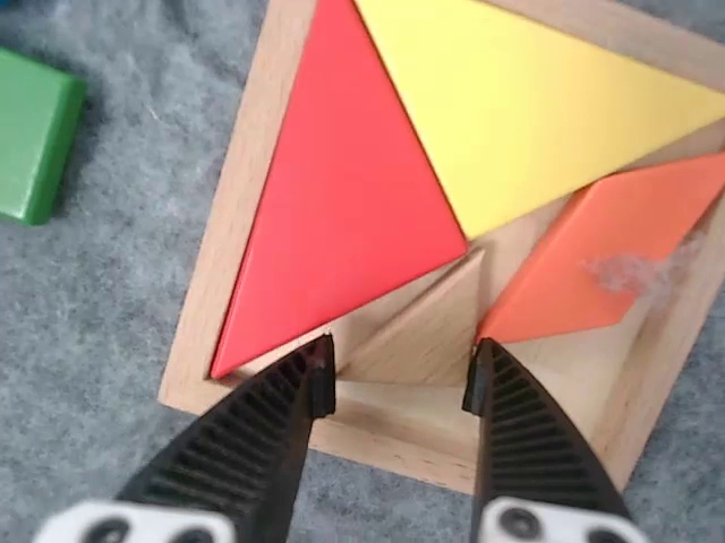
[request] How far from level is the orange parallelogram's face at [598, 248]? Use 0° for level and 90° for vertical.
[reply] 4°
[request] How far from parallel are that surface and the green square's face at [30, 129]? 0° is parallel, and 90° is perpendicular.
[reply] 5°
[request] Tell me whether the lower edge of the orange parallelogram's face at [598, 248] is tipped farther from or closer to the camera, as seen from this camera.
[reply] Farther
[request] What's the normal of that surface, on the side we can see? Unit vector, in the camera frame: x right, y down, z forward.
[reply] (0.01, 0.27, -0.96)
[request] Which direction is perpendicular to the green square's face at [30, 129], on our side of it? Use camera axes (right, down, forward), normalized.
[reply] (0.04, 0.19, -0.98)
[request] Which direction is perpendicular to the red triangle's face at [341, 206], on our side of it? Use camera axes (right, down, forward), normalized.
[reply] (0.00, 0.18, -0.98)
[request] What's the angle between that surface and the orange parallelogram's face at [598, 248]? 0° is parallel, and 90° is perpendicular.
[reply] 5°
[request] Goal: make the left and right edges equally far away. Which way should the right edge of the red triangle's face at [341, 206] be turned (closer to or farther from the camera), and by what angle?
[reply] Turn it 2° farther from the camera
